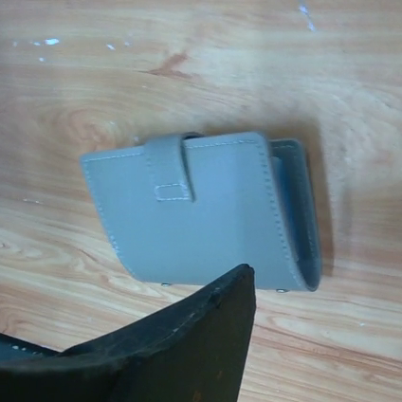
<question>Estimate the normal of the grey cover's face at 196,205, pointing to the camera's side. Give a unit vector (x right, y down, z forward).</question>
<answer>(-0.57, 0.37, -0.74)</answer>
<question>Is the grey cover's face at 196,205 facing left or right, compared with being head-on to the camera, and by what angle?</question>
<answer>38 degrees left</answer>
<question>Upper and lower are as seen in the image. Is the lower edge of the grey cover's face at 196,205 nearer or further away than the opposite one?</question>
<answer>further away</answer>
